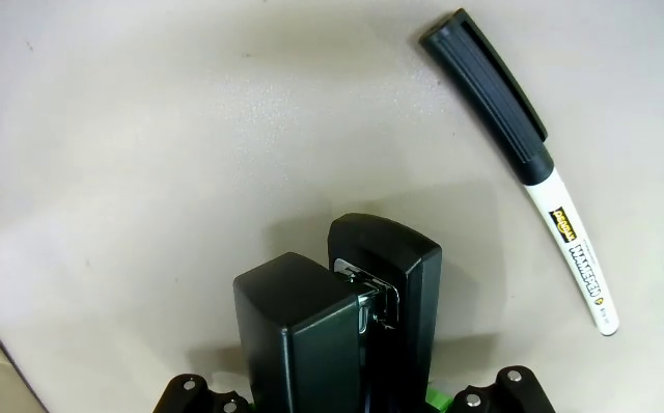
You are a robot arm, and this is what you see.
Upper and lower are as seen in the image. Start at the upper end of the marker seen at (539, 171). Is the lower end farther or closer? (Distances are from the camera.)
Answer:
Farther
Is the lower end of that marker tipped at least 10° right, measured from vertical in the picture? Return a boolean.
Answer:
True
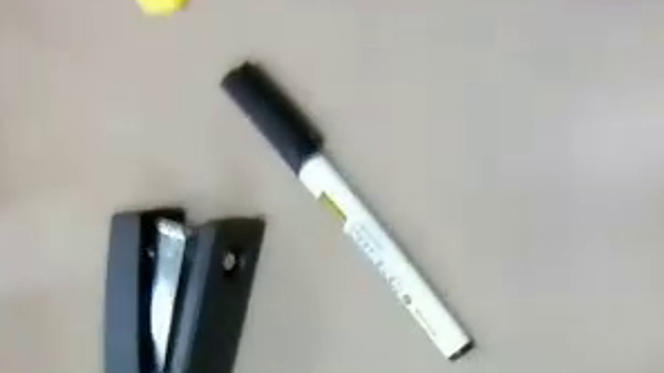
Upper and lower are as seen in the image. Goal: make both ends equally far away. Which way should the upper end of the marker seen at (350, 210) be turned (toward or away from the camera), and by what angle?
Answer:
Turn it 12° toward the camera
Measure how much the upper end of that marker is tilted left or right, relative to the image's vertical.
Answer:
38° left
